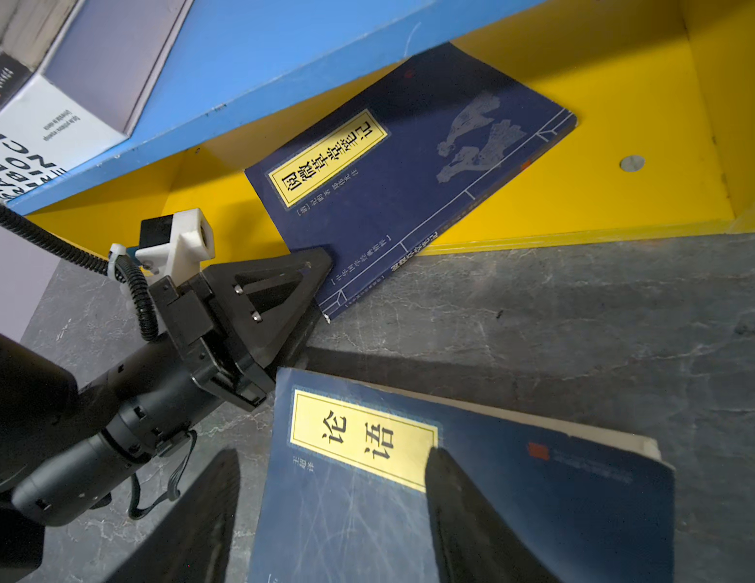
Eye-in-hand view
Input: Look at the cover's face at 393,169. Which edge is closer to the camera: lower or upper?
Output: Lower
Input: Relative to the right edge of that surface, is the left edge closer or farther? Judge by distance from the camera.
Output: Farther
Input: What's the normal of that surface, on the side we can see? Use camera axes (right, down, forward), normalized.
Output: (-0.31, -0.33, -0.89)
